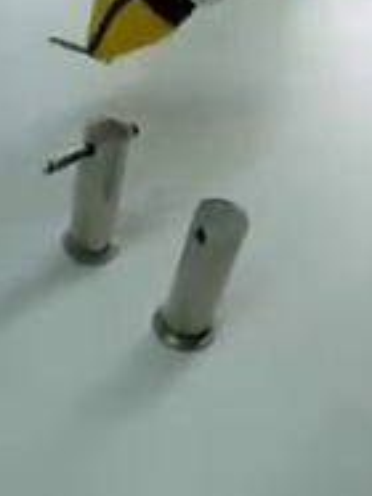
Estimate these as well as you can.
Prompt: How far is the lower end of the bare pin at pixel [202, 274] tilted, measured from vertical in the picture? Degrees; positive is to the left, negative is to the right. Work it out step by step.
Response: Ends: lower [174, 348]; upper [229, 200]
Result: 20

